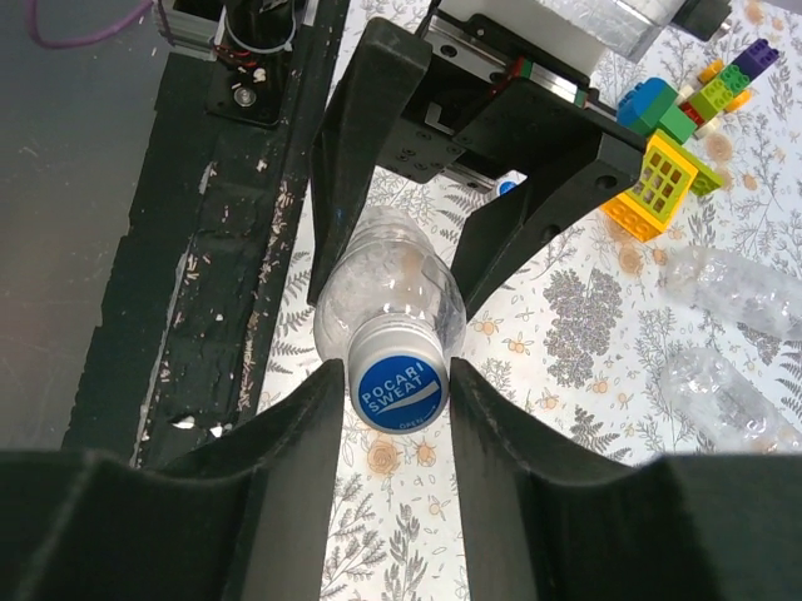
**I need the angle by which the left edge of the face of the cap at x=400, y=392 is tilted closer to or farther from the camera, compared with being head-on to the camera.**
Closer to the camera by 4°

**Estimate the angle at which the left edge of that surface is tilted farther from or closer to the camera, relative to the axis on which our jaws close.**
Closer to the camera by 4°

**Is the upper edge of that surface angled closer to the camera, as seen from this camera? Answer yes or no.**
Yes

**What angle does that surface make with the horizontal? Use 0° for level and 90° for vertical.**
33°

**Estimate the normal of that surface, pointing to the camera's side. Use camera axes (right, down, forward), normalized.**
[0.07, 0.34, -0.94]

